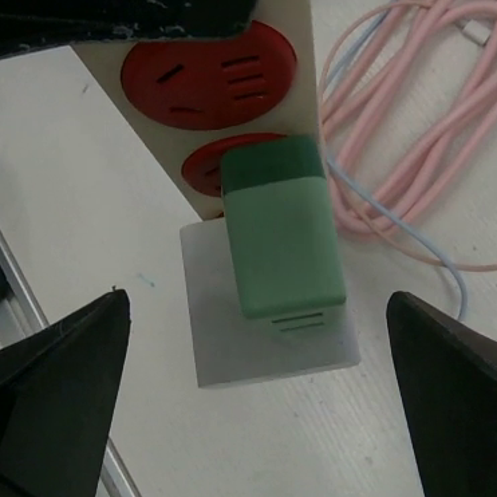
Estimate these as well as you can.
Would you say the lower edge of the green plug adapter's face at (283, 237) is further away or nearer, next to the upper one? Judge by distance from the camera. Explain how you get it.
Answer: Normal (right, down, forward): [-0.20, -0.19, -0.96]
Result: Nearer.
